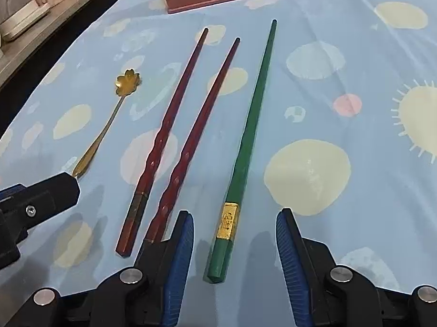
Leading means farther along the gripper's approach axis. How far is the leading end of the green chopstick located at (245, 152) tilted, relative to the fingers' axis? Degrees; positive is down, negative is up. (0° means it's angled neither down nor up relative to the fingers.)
-35
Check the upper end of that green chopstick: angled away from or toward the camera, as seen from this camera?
away
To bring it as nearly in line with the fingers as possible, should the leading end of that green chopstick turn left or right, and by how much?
turn it 14 deg left
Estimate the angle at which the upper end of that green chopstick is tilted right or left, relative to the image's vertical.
13 deg right
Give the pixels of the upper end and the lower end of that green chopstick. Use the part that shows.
(275, 20) and (213, 283)
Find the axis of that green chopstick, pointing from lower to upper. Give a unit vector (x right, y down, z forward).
(0.23, -0.79, 0.57)
